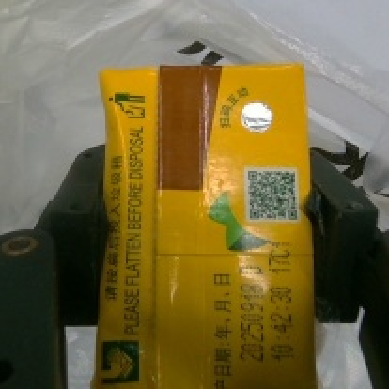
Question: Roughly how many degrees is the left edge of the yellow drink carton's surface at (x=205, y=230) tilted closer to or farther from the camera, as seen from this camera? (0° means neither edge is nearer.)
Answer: Closer to the camera by 2 degrees

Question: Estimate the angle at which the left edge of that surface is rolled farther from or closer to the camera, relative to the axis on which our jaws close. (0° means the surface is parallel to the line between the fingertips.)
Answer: Farther from the camera by 3 degrees

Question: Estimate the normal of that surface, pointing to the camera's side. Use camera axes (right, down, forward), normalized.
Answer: x=0.01, y=-0.16, z=-0.99

